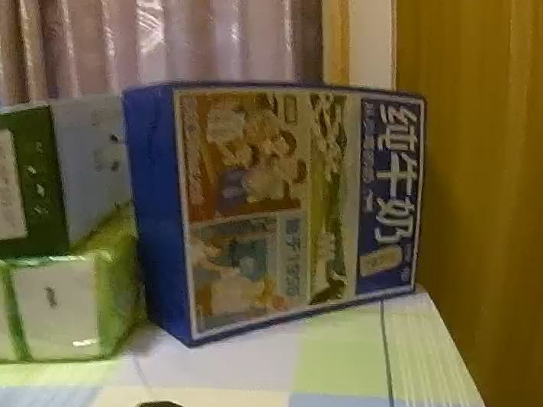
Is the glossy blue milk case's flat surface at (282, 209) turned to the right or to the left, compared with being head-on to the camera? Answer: Right
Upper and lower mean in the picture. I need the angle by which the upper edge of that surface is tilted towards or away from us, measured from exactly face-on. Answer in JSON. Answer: {"direction": "towards", "degrees": 11}
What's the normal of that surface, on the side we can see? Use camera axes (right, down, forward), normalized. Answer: (0.57, 0.14, -0.81)
